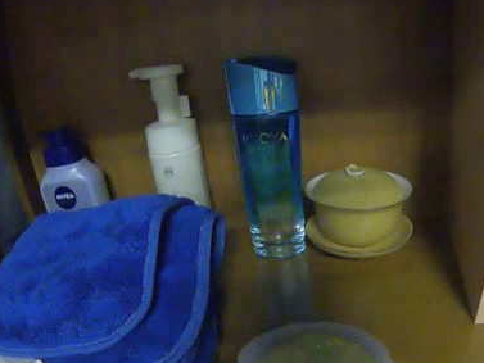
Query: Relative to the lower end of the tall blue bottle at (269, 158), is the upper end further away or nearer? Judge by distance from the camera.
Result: Nearer
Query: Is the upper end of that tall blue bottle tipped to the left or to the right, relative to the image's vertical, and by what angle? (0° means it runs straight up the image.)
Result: Left by 5 degrees
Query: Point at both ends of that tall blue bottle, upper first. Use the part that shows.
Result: (261, 56) and (280, 259)
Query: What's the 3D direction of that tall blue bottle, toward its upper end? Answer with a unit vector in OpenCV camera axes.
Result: [-0.11, -0.92, -0.38]
